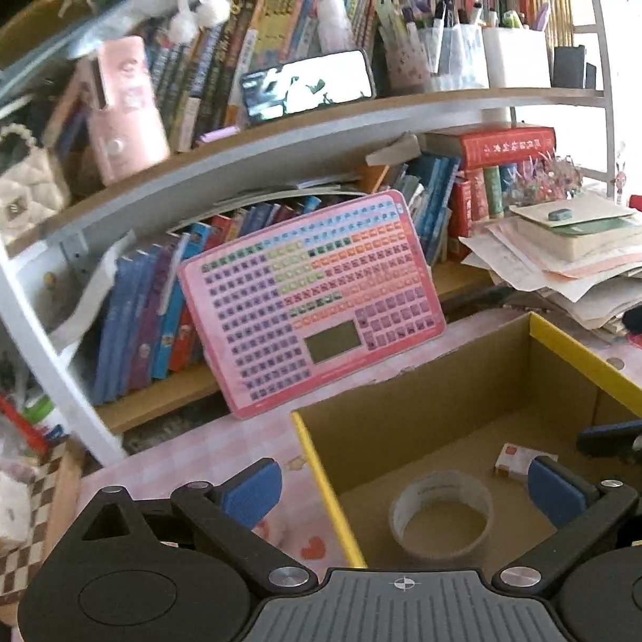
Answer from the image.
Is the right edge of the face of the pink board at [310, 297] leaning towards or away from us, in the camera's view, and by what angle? 7 deg away from us
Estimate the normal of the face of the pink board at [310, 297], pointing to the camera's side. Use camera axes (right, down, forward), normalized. (0.15, 0.02, -0.99)
